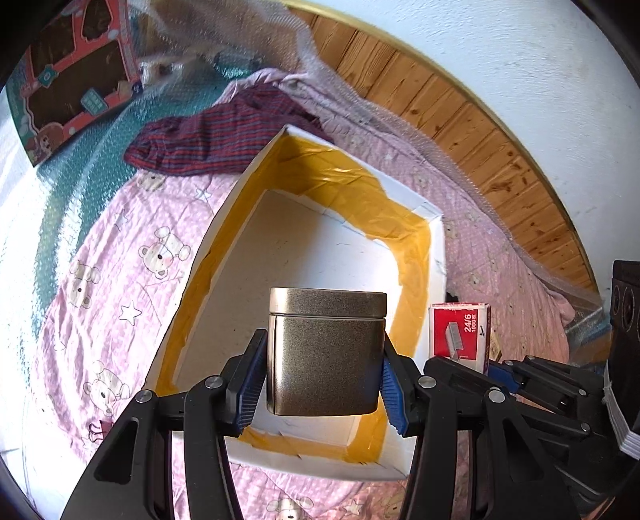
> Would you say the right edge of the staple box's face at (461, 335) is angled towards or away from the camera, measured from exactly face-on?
towards
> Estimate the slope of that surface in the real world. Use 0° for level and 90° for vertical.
75 deg
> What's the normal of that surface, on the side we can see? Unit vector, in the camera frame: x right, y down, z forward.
[-0.77, 0.03, -0.63]
